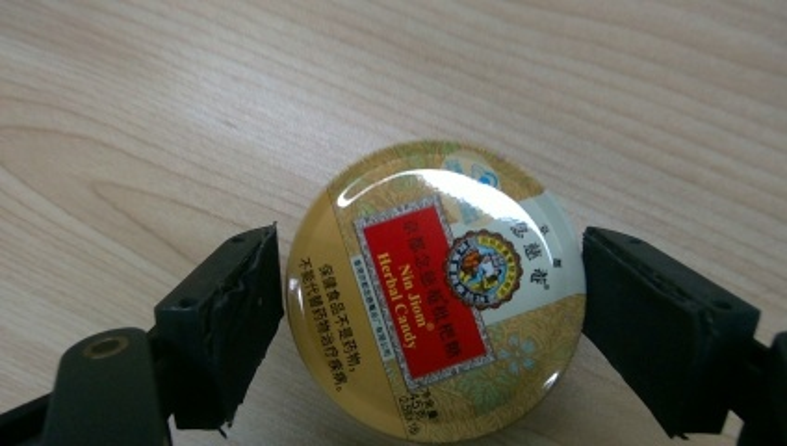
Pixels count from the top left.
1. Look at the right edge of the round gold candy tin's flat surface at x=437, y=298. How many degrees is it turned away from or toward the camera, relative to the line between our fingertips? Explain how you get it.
Normal (right, down, forward): [-0.01, -0.08, -1.00]
Line between the fingertips: [1.00, 0.01, 0.01]
Result: Toward by 1°
